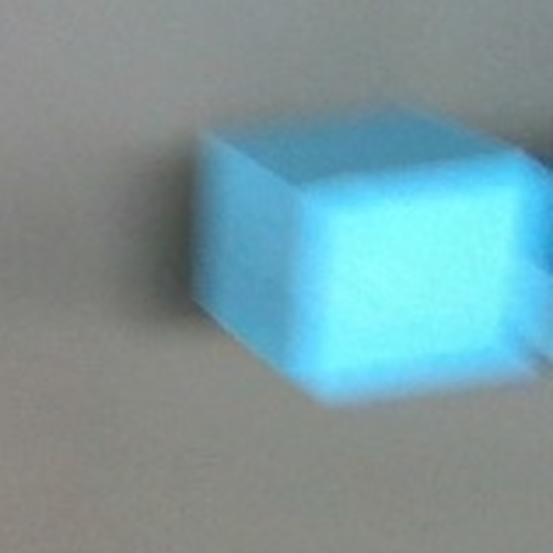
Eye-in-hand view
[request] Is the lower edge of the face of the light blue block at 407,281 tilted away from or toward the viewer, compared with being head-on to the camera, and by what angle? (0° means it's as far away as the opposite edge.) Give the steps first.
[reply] Normal (right, down, forward): x=0.46, y=0.36, z=-0.81
Result: 25° away from the viewer
